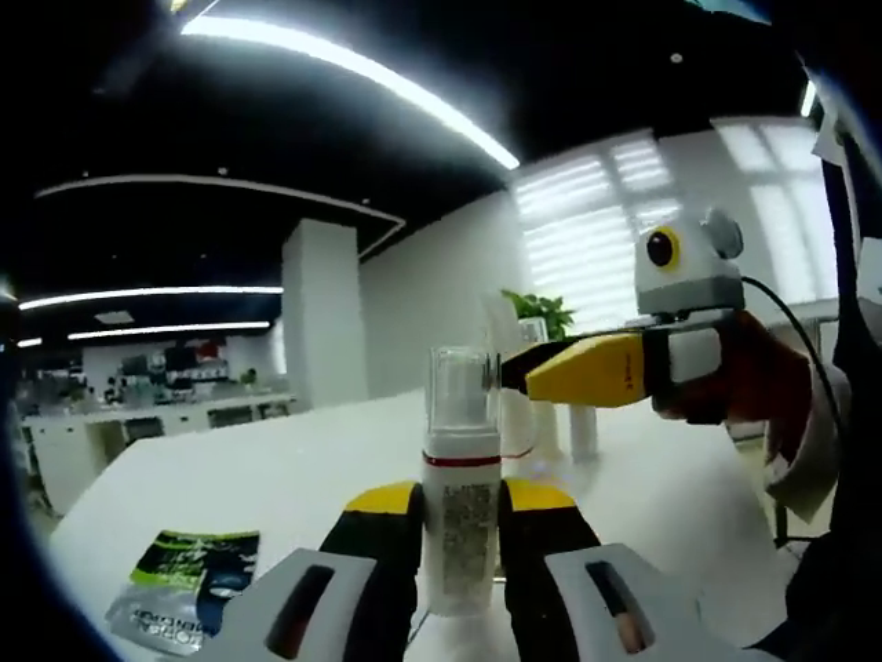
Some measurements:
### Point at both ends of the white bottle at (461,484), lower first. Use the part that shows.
(456,617) and (465,346)

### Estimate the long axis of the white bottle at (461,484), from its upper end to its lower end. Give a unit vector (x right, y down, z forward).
[-0.03, 0.98, -0.21]

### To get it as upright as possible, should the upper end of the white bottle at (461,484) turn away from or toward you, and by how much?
Turn it 6° toward me

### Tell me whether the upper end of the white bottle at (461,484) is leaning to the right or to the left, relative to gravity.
Right

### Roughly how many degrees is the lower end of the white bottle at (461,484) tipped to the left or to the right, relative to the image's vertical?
2° left

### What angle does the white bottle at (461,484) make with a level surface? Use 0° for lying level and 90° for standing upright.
79°

